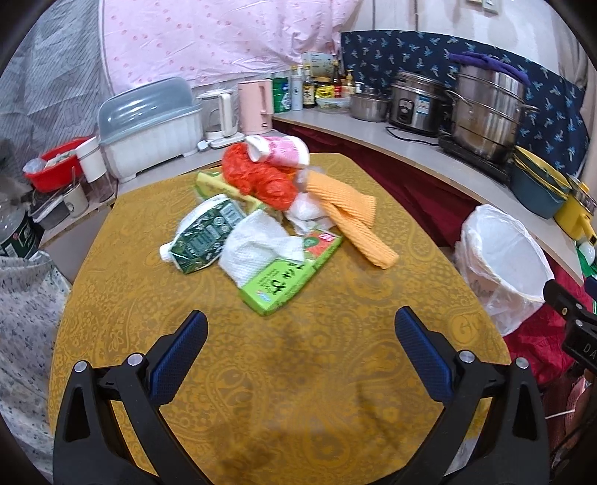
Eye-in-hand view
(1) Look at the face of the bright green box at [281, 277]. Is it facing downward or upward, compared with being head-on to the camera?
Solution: Up.
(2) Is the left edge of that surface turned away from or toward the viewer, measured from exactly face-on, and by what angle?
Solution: 3 deg toward.
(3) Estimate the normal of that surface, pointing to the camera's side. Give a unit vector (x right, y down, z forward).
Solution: x=0.10, y=-0.66, z=-0.75
